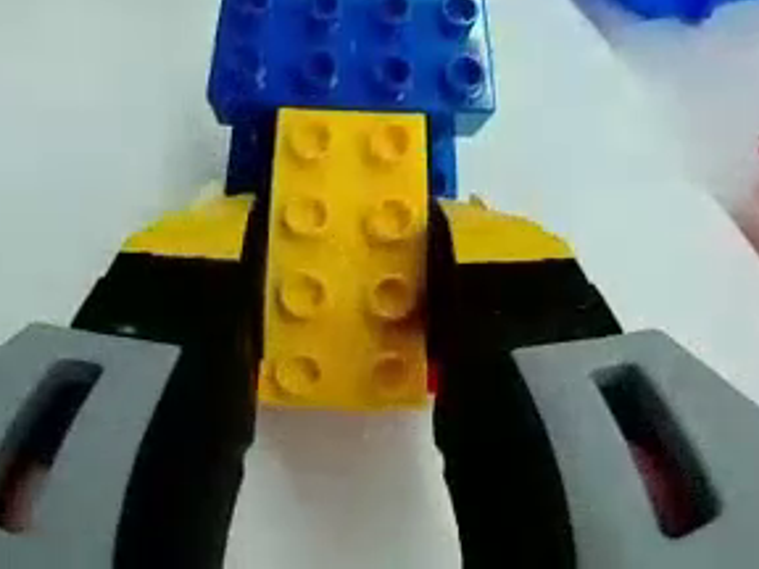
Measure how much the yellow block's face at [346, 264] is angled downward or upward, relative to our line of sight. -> upward by 4 deg
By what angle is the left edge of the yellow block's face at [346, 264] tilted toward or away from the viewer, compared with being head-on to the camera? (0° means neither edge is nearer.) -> toward the viewer by 5 deg
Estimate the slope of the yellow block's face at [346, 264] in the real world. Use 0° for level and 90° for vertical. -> 22 deg
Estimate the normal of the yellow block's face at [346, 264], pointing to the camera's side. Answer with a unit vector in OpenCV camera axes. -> x=0.14, y=-0.03, z=-0.99
